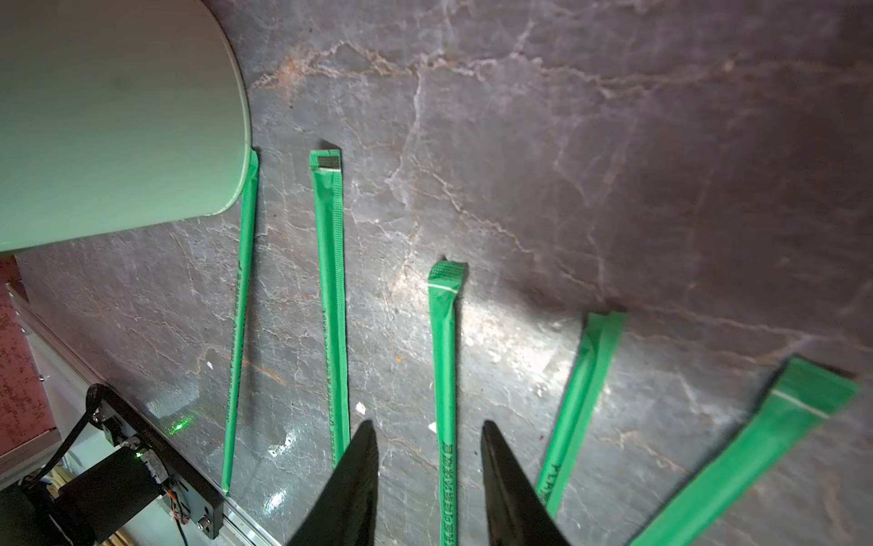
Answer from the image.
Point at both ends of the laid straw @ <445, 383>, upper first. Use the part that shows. <442, 259> and <449, 545>
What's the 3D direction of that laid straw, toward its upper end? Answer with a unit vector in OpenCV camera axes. (-0.03, -0.94, -0.35)
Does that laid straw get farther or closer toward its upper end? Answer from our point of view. Closer
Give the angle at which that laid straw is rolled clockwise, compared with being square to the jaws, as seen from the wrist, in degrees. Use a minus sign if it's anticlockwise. -3
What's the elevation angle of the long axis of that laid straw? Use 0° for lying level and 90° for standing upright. 1°
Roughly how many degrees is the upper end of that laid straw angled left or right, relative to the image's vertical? Left by 1°
